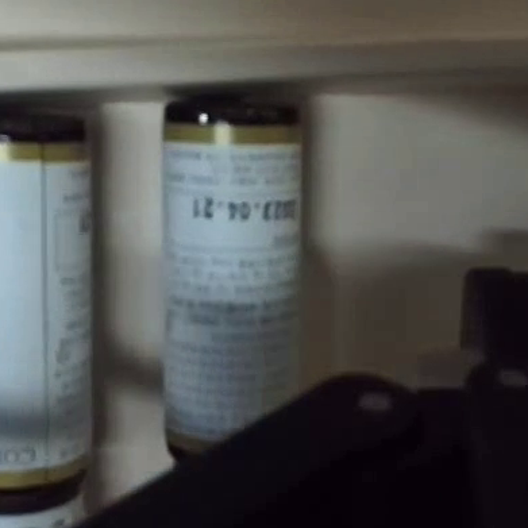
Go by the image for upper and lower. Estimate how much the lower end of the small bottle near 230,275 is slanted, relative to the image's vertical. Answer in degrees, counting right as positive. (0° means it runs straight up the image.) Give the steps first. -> Ends: lower 230,455; upper 230,97
Result: 0
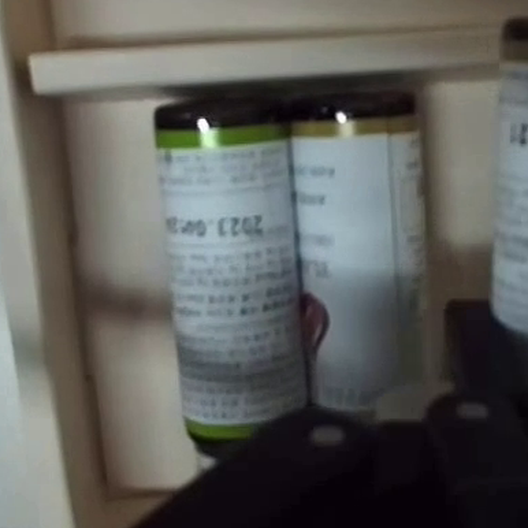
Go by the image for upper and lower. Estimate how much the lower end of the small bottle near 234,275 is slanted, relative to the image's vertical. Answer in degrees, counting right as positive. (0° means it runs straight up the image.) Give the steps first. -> Ends: lower 254,452; upper 213,98
Result: 7
